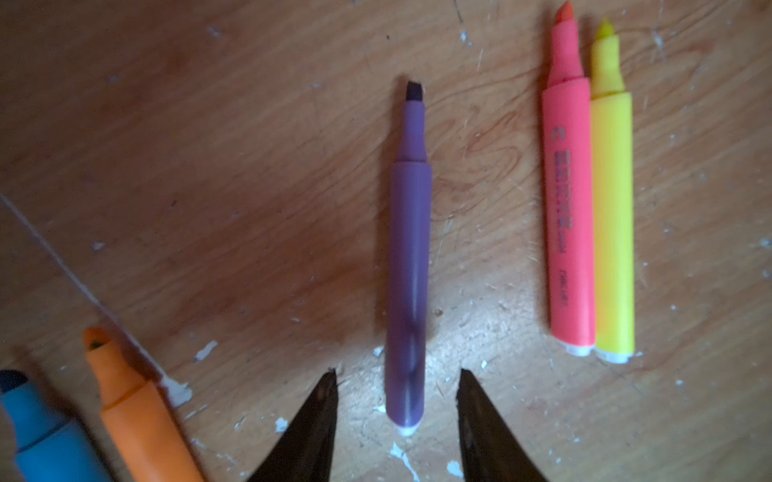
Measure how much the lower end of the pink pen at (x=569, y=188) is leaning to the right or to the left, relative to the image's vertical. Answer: 1° right
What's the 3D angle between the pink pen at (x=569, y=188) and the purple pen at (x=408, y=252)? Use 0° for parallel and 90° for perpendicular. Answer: 9°
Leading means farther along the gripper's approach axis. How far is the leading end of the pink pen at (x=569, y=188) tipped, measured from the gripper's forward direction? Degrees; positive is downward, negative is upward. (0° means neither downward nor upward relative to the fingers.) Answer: -71
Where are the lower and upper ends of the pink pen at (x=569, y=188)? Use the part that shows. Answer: (x=573, y=355) and (x=564, y=2)
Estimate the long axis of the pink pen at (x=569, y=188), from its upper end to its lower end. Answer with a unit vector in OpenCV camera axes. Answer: (0.12, 0.98, 0.17)
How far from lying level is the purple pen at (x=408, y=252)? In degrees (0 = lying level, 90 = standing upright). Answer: 2°
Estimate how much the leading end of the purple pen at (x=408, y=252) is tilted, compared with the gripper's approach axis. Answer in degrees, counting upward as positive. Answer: 69
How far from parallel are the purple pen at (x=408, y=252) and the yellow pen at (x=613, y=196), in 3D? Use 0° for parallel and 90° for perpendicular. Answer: 9°
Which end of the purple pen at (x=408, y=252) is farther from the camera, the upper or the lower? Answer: lower
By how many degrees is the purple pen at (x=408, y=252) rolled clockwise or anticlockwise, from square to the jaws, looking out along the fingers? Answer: 2° clockwise
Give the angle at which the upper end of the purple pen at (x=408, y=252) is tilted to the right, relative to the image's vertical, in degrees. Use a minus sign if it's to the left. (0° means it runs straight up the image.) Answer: 2
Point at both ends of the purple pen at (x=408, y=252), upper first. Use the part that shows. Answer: (x=414, y=82) and (x=402, y=436)
